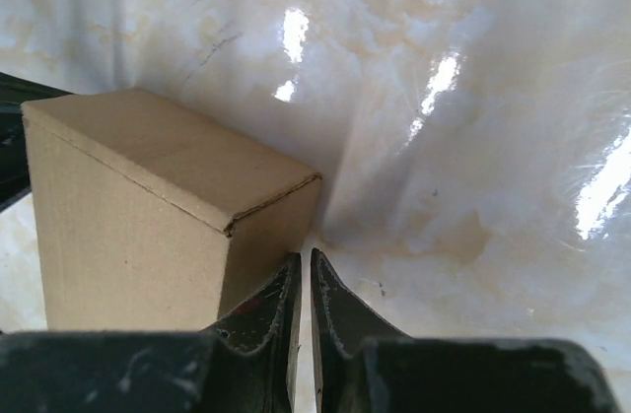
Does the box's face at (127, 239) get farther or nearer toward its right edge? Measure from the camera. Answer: Nearer
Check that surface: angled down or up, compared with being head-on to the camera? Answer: Down
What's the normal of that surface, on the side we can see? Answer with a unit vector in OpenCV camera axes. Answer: [-0.47, 0.33, -0.82]
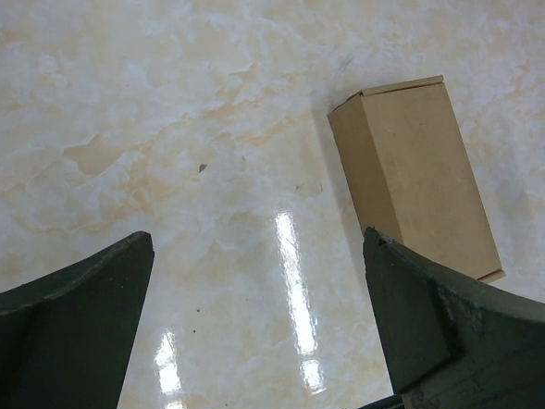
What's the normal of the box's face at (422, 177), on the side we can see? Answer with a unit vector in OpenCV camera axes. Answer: [0.33, -0.11, -0.94]
